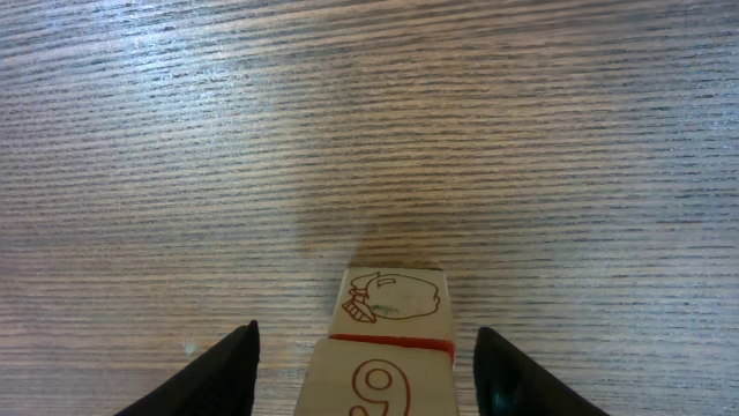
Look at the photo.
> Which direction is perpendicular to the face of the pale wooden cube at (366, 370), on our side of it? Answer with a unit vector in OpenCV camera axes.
[-0.02, -0.91, -0.41]
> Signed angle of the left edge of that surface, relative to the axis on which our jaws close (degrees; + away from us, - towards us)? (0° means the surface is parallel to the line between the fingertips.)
2
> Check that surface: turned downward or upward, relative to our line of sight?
Up
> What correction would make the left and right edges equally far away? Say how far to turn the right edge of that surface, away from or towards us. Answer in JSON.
{"turn": "away", "degrees": 2}
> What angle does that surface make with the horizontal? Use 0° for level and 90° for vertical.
87 degrees
